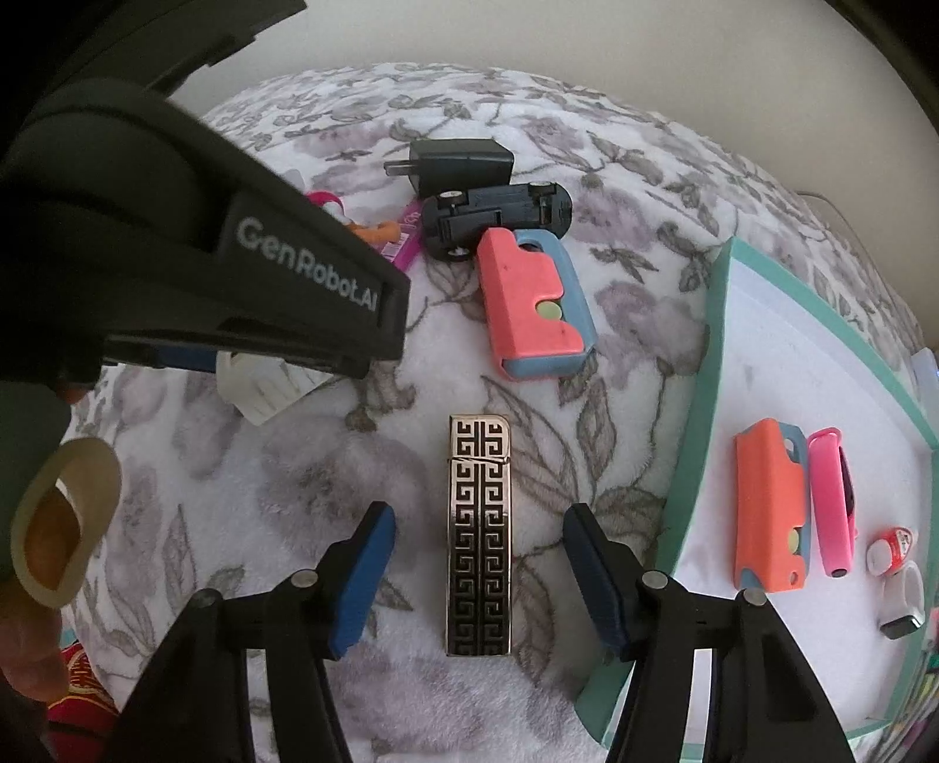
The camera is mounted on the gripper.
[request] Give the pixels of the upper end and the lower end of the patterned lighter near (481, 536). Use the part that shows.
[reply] (480, 414) and (481, 656)
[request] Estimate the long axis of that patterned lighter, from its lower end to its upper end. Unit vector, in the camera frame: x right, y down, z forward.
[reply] (0.00, -0.90, 0.45)
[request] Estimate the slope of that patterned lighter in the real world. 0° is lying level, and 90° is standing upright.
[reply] 1 degree
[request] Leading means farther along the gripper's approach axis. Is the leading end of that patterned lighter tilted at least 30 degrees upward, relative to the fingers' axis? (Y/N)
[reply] Y
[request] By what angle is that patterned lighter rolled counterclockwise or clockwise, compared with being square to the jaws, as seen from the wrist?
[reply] 0 degrees
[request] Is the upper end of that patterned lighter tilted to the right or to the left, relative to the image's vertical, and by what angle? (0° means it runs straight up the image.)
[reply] 0 degrees
